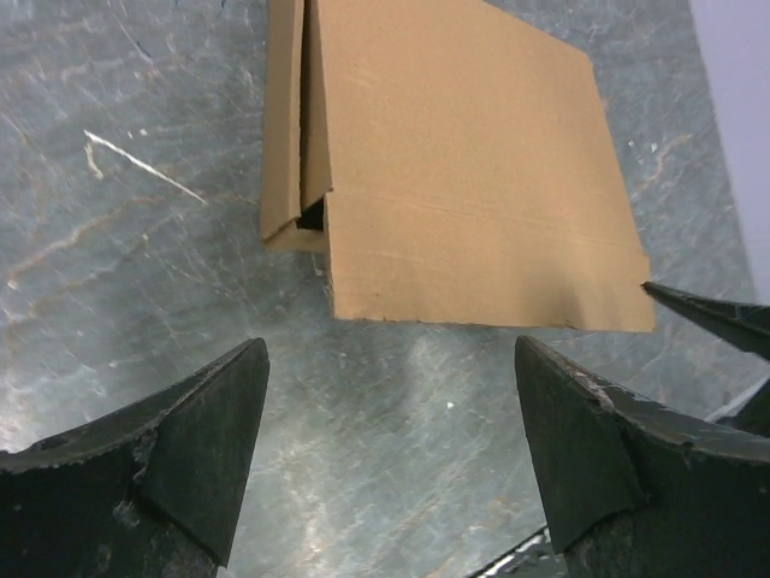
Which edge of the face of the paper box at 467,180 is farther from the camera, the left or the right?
the right edge
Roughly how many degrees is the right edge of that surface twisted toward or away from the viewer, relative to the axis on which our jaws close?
away from the viewer by 31 deg
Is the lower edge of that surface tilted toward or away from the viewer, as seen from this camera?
toward the viewer
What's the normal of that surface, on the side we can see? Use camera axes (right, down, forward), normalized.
x=0.51, y=-0.29, z=-0.81
